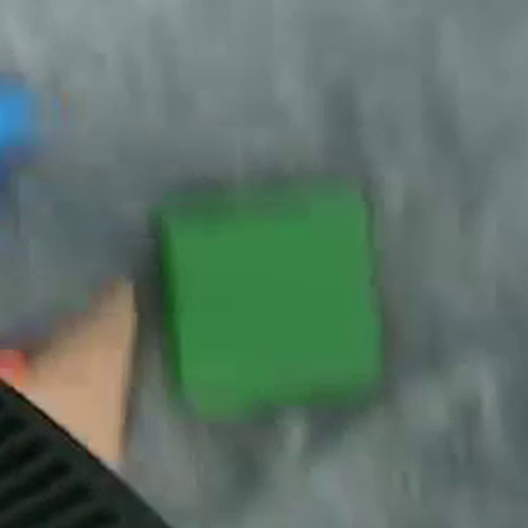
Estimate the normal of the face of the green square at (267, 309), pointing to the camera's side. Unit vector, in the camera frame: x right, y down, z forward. [0.37, 0.07, -0.93]
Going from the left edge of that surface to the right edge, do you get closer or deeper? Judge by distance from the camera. deeper
